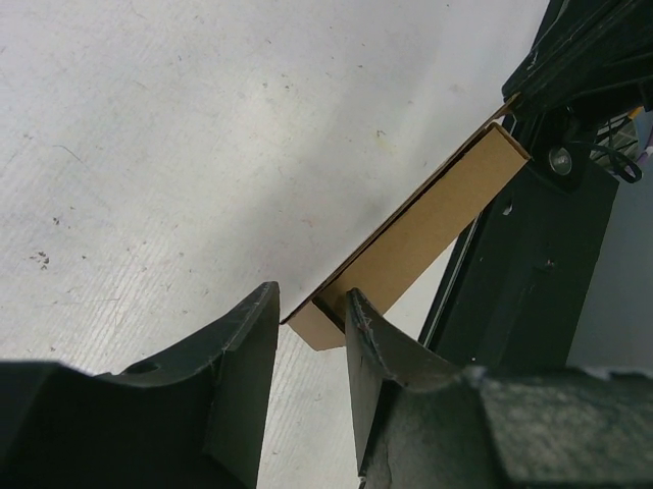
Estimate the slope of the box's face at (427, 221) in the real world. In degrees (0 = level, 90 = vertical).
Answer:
4°
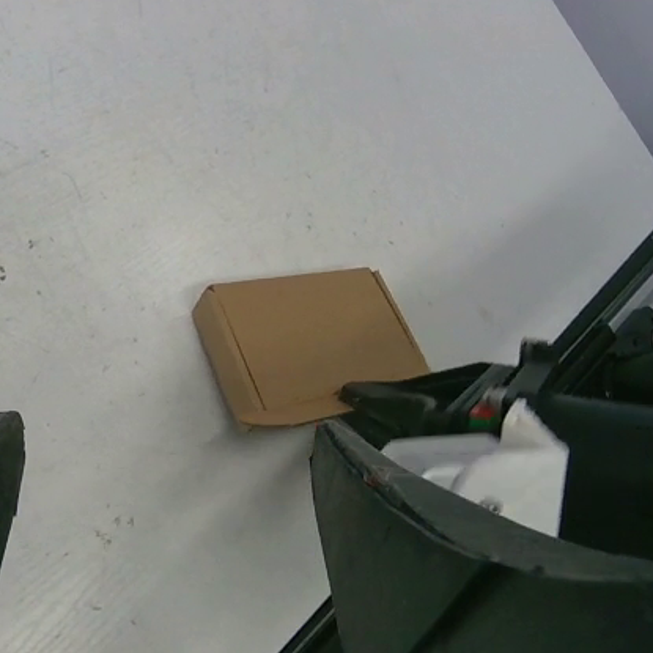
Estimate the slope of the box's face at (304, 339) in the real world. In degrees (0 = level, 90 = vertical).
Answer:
11°
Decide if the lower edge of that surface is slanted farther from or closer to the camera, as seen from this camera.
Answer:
closer
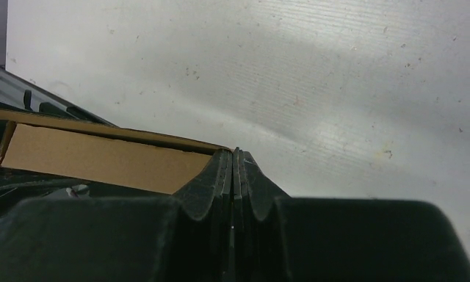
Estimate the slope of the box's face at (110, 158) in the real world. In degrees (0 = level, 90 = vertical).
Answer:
33°
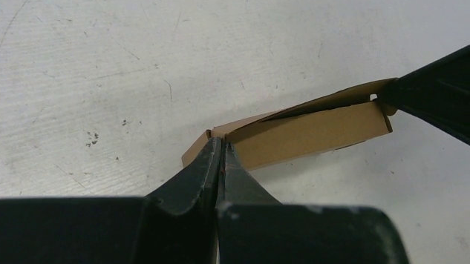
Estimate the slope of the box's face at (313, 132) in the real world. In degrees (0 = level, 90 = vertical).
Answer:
17°
